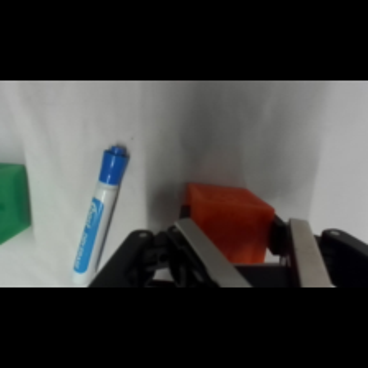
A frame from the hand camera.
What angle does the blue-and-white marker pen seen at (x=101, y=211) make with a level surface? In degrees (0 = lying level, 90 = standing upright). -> 1 deg
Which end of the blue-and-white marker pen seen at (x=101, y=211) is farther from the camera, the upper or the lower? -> Lower
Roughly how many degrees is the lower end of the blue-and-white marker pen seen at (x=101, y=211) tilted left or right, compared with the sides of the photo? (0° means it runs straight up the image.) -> Left by 16 deg
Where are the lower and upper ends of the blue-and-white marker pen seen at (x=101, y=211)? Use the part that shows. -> (x=80, y=285) and (x=119, y=147)
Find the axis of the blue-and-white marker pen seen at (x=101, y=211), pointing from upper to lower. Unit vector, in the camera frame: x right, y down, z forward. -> [-0.33, 0.93, 0.16]
